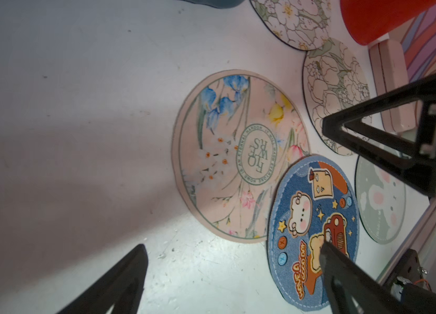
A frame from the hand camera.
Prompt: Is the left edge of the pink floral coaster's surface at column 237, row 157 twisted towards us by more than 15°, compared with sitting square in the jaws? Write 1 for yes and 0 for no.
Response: 1

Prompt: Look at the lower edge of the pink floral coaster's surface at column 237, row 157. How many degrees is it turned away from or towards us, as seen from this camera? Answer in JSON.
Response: {"direction": "towards", "degrees": 6}

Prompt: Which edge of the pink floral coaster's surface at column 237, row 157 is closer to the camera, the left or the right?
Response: Left

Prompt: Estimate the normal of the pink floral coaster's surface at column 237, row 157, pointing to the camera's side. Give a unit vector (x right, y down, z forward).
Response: x=0.39, y=-0.09, z=-0.92

